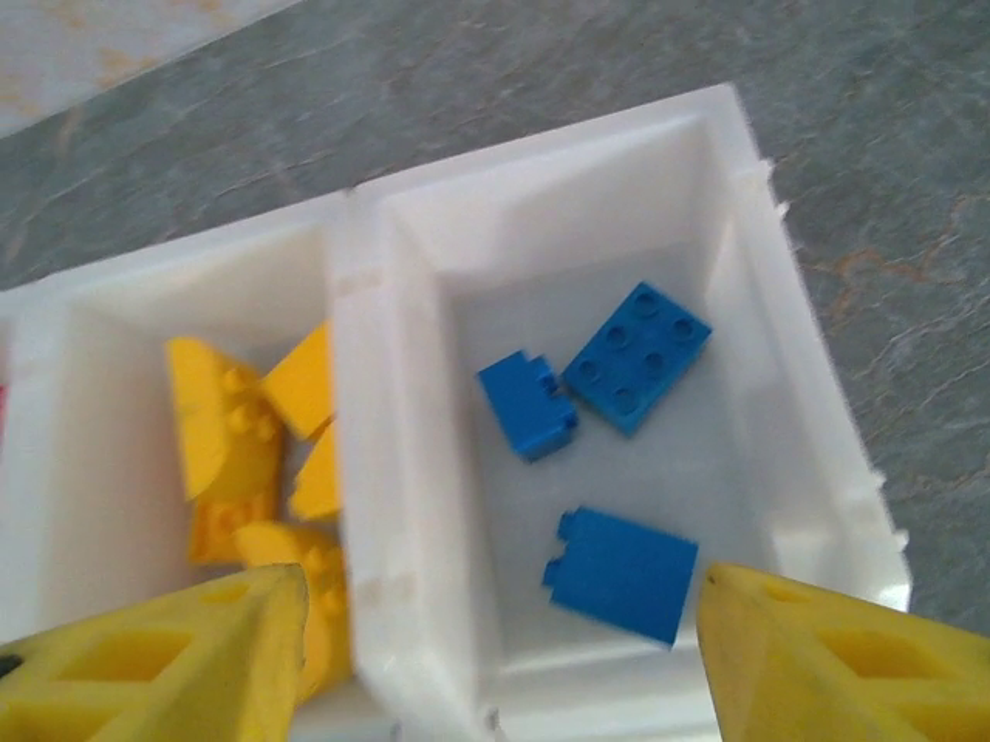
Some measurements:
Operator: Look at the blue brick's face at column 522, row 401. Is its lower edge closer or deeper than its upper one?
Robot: Closer.
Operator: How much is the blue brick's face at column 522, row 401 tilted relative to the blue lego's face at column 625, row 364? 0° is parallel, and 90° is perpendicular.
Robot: 2°.
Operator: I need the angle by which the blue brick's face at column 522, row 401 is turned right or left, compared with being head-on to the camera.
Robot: Left by 8°.
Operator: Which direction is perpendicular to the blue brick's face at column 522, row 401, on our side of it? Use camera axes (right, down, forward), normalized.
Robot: [-0.18, -0.28, -0.94]
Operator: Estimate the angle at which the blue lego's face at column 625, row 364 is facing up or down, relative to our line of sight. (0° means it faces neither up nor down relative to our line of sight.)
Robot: Up by 14°.
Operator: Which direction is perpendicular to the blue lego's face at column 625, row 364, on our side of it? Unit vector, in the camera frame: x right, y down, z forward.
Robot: [-0.18, -0.23, -0.96]
